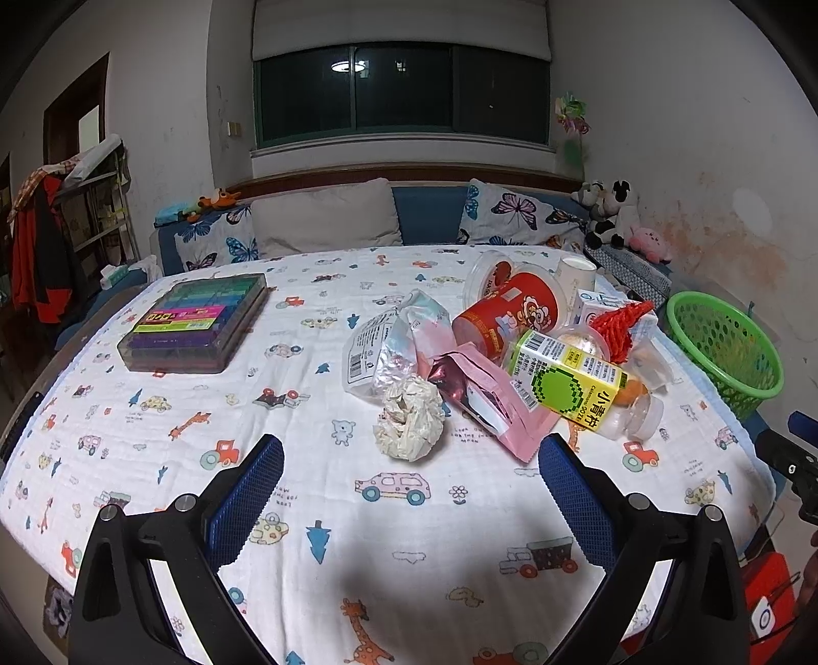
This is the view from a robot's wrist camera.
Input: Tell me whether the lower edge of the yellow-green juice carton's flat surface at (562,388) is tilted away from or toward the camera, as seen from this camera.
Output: Away.
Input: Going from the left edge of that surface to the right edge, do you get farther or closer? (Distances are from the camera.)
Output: Closer.
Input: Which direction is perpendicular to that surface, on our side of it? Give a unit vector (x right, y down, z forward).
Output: x=-0.61, y=0.36, z=-0.70
